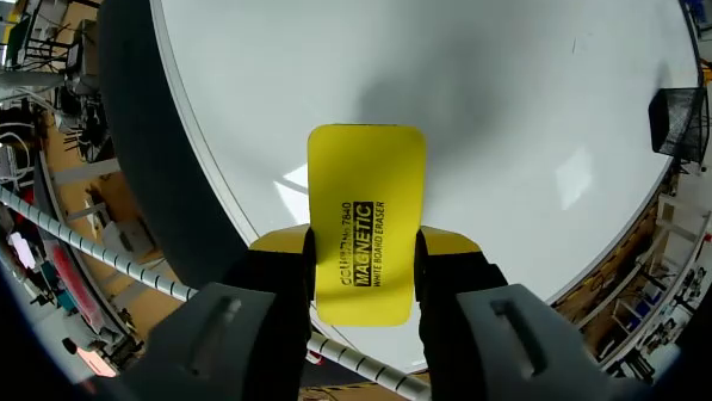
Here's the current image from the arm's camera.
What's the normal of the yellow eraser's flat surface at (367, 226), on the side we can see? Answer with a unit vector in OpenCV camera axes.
x=-0.04, y=0.29, z=-0.96
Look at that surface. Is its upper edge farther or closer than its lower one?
Closer.
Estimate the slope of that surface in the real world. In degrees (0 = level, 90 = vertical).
5 deg.
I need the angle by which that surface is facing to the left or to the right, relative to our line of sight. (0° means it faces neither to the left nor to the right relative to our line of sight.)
0 deg.
